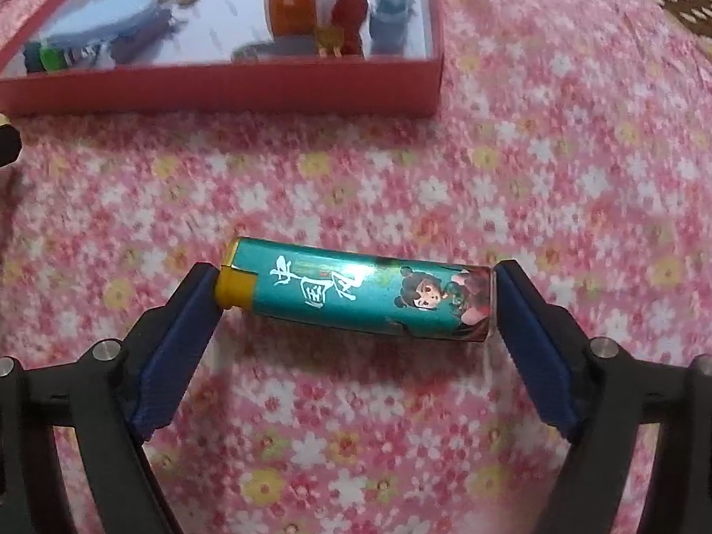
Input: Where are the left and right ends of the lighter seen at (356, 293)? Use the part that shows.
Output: (219, 268) and (494, 307)
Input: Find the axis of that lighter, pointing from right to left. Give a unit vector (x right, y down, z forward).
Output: (-0.99, -0.14, 0.06)
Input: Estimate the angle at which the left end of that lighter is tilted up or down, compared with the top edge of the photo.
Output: up by 8 degrees
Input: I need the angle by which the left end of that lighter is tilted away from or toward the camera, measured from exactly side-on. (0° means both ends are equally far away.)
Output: away by 4 degrees
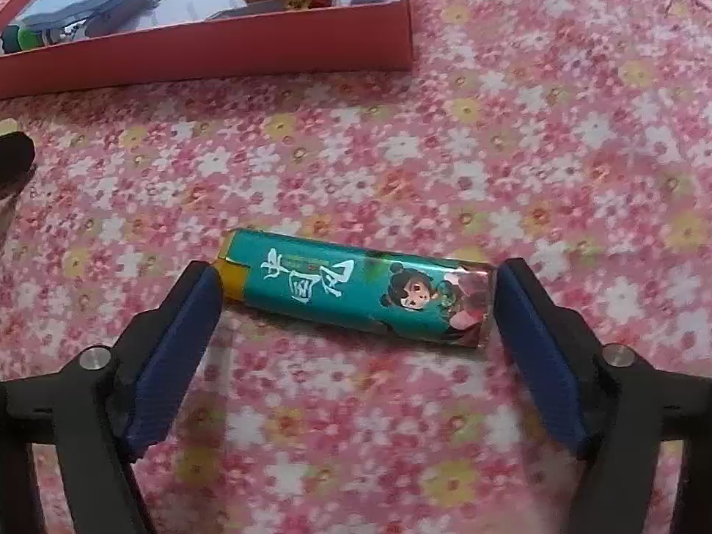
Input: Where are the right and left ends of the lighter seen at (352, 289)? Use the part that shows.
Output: (490, 310) and (216, 259)
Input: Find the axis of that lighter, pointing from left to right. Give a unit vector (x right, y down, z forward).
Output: (0.96, 0.17, -0.23)
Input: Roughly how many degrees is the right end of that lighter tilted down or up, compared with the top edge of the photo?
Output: down by 11 degrees
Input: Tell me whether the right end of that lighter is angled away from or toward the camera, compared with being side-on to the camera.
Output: toward
